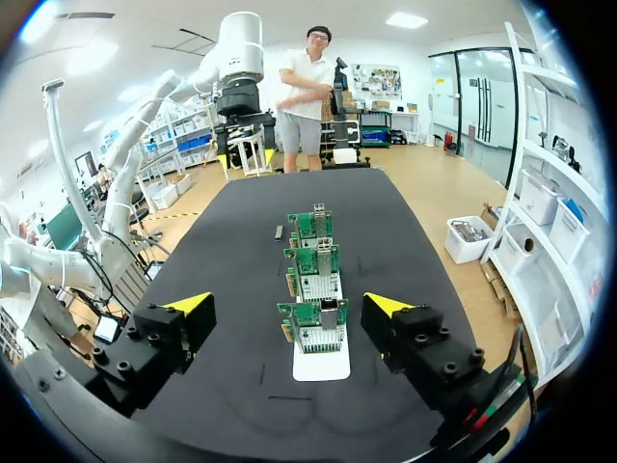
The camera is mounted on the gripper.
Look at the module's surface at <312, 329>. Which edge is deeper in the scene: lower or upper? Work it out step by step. Normal (right, down, forward): (0.06, 0.52, -0.85)
Result: the lower edge
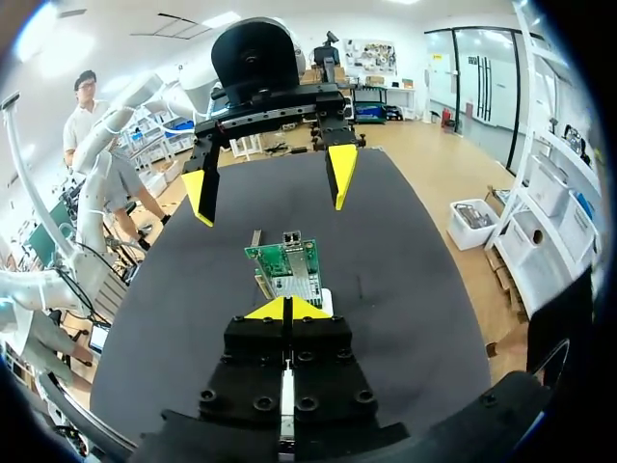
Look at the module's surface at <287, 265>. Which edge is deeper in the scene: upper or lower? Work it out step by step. Normal (right, down, forward): (-0.02, 0.60, -0.80)
Result: the lower edge
